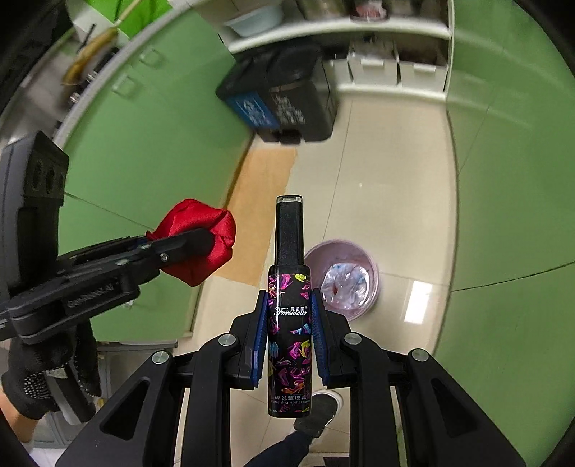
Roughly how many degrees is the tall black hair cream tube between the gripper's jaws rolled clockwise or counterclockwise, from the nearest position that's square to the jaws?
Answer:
0 degrees
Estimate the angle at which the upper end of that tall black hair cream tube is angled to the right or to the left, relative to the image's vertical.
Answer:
0 degrees
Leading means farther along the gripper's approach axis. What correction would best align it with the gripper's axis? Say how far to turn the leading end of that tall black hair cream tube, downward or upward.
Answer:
Turn it 49 degrees downward
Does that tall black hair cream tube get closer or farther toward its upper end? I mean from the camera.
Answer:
Farther
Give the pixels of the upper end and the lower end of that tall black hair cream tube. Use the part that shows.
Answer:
(289, 195) and (290, 418)
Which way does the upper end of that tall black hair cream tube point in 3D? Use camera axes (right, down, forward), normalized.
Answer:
(0.00, -0.88, 0.48)
